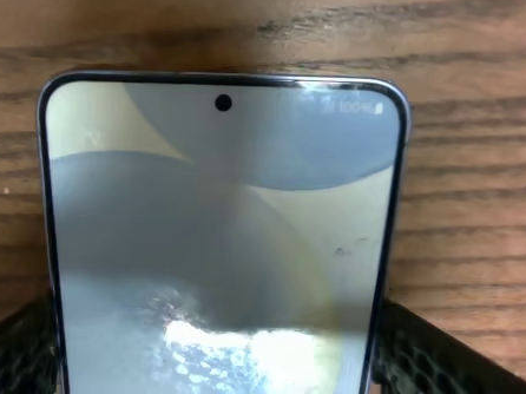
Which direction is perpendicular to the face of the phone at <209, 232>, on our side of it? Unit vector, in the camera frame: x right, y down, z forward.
[0.11, 0.31, -0.94]
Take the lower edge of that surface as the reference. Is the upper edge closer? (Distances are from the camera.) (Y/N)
Y
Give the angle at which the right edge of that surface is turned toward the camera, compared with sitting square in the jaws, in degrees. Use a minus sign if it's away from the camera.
0
